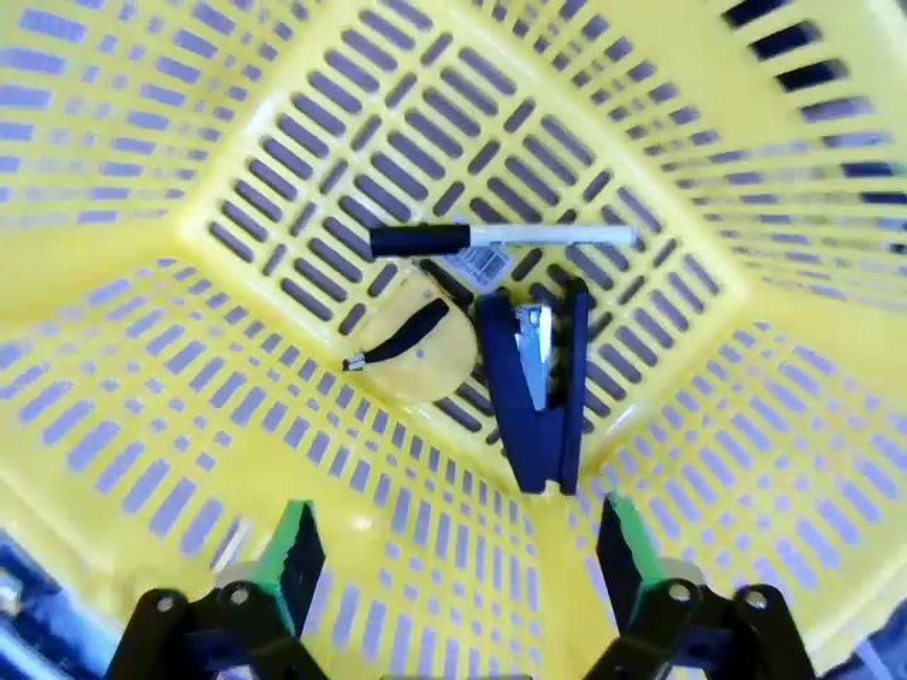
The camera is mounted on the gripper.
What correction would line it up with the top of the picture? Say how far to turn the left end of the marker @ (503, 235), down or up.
Turn it up by 2 degrees
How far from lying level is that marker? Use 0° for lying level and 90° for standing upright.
3 degrees
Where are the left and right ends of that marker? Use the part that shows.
(370, 243) and (637, 233)
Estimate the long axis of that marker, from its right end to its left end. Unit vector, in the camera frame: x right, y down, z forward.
(-1.00, 0.06, -0.04)
